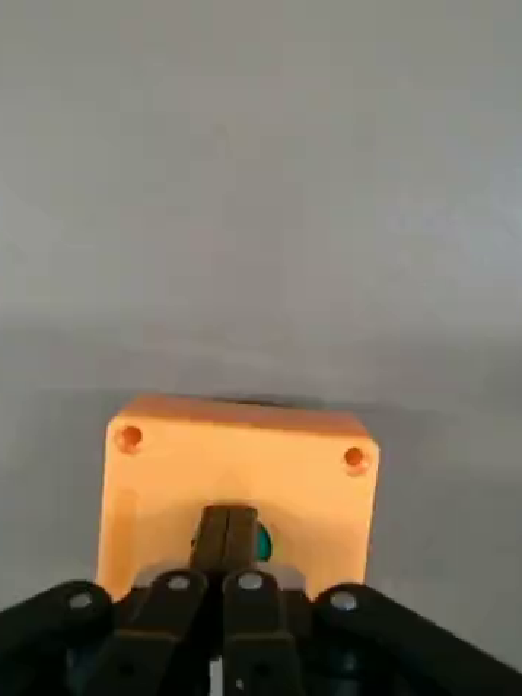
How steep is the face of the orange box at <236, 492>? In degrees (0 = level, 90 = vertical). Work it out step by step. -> Normal (right, down, forward): (0.03, 0.06, -1.00)
Up: (0.00, 0.09, -1.00)
Result: 2°.
